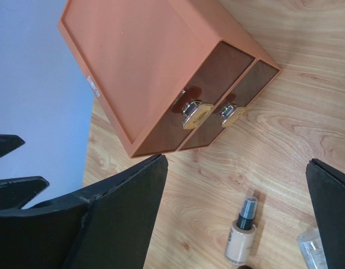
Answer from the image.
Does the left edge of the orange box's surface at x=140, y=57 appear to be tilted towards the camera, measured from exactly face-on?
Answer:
No.
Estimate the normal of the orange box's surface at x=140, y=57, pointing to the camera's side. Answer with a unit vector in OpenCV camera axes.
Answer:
[-0.72, 0.05, -0.69]
